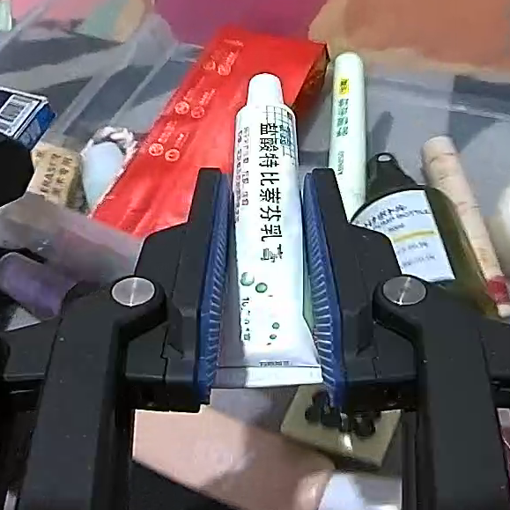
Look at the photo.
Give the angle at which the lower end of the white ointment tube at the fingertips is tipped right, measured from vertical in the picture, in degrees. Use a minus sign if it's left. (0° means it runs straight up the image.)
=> 3
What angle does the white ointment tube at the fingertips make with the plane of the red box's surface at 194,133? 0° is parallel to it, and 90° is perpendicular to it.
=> 8 deg
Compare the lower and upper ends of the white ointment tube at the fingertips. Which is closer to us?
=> The lower end
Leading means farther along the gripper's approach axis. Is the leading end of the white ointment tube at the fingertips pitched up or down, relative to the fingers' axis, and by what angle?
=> 20 deg up
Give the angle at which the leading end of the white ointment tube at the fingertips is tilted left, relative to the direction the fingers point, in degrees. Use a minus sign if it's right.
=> 1
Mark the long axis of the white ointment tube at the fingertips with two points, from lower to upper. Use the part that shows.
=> 276,385 and 261,73
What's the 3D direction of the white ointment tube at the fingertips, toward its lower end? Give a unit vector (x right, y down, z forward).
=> x=0.02, y=0.83, z=-0.56
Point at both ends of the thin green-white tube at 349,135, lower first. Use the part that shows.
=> 349,217 and 347,53
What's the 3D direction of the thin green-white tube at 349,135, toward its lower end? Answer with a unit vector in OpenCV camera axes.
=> x=-0.11, y=0.87, z=-0.49
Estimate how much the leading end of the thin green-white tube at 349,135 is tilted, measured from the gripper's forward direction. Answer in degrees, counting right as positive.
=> 7
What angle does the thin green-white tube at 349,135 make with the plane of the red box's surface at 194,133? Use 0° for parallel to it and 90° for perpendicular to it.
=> 5 deg
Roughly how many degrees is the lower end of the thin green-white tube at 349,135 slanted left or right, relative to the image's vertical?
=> 1 deg right
